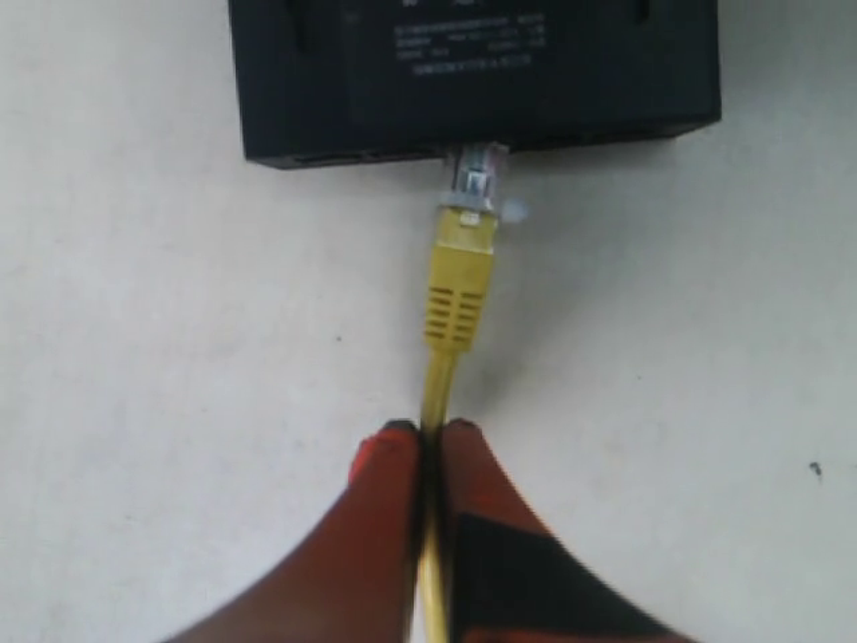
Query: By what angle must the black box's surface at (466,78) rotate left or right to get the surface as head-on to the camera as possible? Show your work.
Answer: Normal (right, down, forward): (-0.09, 0.15, -0.98)
Result: Turn it right by 2°.
